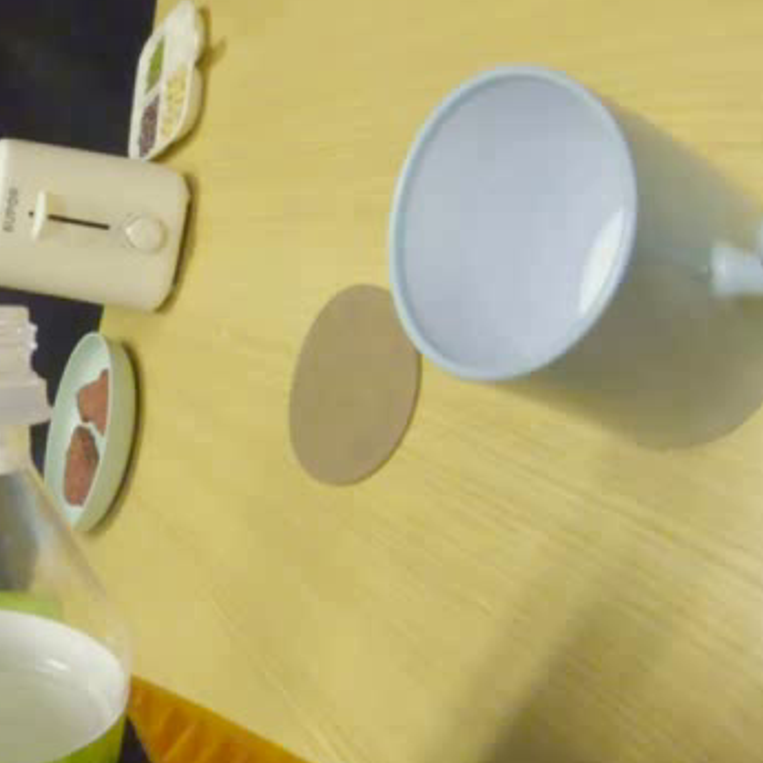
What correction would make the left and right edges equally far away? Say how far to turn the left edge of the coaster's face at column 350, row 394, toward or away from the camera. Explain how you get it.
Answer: Normal (right, down, forward): [-0.76, -0.20, -0.62]
Result: turn it toward the camera by 53°
